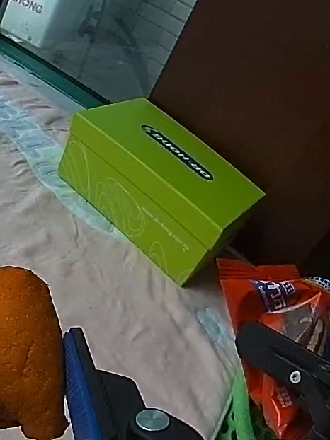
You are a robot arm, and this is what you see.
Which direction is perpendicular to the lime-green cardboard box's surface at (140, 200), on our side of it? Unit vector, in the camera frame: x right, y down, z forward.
[-0.52, 0.30, -0.80]

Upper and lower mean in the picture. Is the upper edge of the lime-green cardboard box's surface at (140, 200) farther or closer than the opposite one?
closer

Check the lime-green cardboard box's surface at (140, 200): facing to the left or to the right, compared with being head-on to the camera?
left

